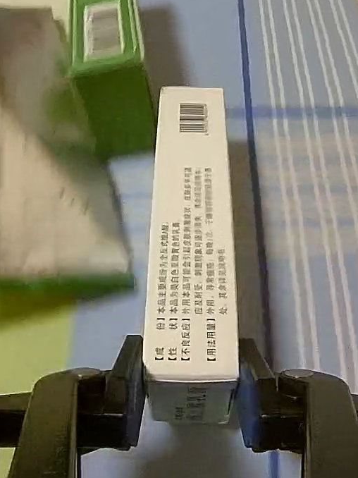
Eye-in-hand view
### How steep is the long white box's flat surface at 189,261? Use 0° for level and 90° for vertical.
9 degrees

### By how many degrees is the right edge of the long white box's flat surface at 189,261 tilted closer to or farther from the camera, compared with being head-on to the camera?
2 degrees closer to the camera

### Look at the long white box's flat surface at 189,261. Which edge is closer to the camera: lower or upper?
the lower edge

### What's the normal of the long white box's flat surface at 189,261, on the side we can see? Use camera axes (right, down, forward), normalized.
[-0.04, -0.62, -0.78]

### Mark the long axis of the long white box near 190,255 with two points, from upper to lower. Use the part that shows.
193,87 and 188,424

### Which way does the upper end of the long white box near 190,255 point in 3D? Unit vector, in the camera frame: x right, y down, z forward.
[0.03, -0.79, 0.62]

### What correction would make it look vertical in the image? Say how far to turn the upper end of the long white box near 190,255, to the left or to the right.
turn it 1 degree to the left

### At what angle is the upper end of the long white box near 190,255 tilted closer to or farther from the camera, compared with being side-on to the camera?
41 degrees farther from the camera

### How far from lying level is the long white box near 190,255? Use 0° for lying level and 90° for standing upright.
8 degrees

